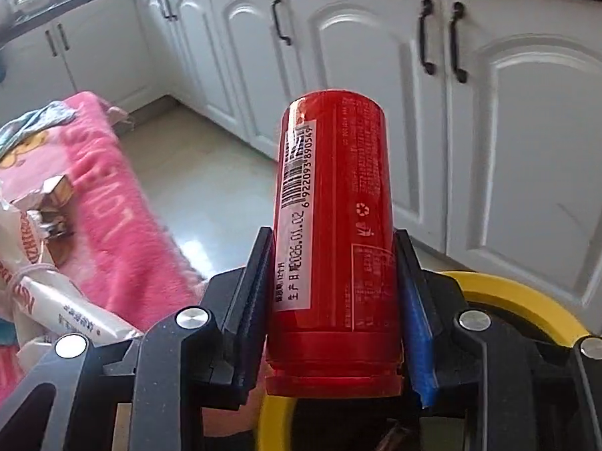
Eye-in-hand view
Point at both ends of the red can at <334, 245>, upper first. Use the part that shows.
<334, 90> and <335, 398>

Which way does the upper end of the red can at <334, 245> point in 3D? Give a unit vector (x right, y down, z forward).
x=0.03, y=-0.93, z=0.38

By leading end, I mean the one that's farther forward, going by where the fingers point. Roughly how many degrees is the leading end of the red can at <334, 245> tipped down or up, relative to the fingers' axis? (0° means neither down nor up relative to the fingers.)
up by 41°

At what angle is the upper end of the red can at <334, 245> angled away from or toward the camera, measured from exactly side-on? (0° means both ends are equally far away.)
away by 23°

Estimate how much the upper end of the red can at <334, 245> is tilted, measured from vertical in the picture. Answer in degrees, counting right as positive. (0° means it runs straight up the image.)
0

